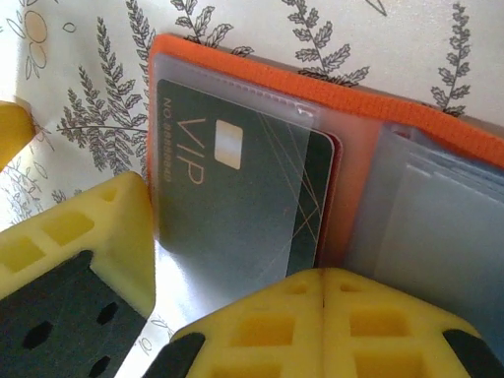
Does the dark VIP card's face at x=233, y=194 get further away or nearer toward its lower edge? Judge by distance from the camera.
Further away.
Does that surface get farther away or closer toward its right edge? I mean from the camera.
Closer.
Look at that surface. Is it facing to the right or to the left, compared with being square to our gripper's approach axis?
To the left.
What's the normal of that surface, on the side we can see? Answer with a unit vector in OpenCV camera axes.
(-0.61, 0.38, -0.70)
